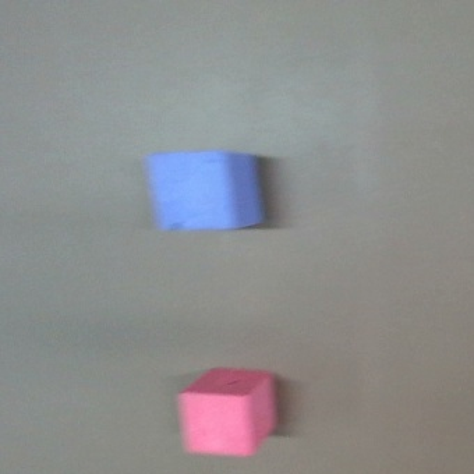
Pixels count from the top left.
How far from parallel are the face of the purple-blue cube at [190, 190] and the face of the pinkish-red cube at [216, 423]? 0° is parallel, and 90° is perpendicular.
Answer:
2 deg
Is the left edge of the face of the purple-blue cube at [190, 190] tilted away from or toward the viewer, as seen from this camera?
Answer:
Away
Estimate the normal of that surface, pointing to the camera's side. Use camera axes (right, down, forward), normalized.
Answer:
[-0.38, 0.15, -0.91]
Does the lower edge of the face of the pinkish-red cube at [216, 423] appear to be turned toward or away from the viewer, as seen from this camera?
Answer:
Away
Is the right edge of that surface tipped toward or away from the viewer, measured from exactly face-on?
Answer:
Toward
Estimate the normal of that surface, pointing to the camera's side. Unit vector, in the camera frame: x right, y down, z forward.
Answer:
[-0.40, 0.13, -0.91]
